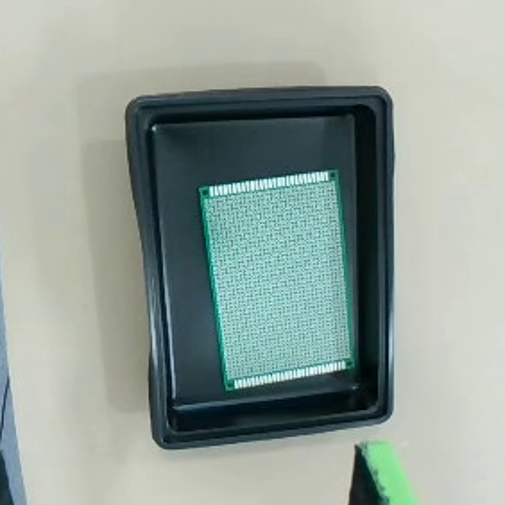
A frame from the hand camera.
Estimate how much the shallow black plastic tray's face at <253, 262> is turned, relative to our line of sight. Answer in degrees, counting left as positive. -11
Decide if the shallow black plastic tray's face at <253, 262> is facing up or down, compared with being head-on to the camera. down
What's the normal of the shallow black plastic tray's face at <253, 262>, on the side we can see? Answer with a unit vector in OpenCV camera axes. x=0.19, y=0.17, z=-0.97
